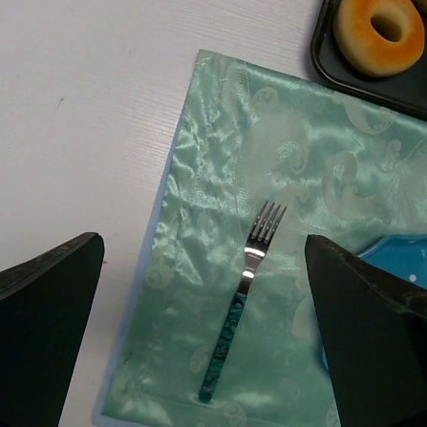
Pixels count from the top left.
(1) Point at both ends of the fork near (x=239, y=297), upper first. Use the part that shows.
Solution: (x=272, y=202) and (x=203, y=402)
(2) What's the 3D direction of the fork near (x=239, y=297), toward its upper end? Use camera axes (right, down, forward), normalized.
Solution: x=0.33, y=-0.94, z=0.04
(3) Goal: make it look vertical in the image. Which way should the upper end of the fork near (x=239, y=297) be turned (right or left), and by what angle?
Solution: turn it left by 19 degrees
